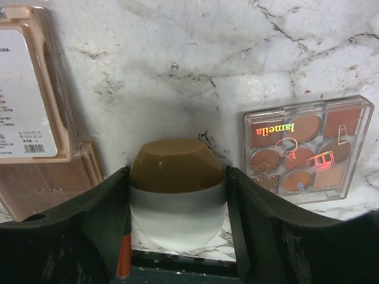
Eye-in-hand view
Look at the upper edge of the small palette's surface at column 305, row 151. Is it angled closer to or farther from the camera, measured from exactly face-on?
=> Closer.
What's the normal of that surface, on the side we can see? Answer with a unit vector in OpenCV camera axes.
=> (-0.06, 0.52, -0.85)
